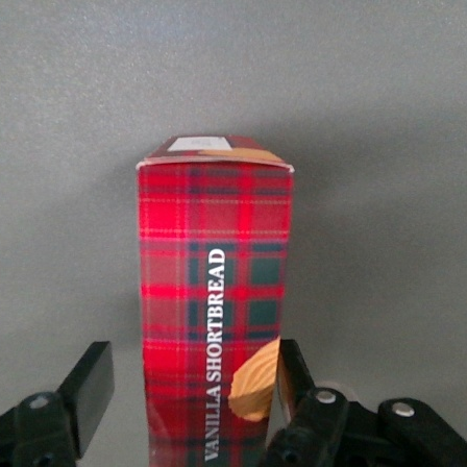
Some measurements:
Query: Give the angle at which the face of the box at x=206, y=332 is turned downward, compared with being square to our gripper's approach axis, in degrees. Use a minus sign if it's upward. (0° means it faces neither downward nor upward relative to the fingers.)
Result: 5
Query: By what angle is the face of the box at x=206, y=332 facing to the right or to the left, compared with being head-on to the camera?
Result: 2° to the right.
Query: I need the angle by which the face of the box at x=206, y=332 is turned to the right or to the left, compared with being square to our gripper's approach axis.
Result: 3° to the right.
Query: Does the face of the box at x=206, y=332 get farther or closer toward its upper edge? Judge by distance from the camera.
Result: Closer.
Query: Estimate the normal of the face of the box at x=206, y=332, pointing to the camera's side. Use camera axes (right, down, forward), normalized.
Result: (0.09, 0.28, -0.96)
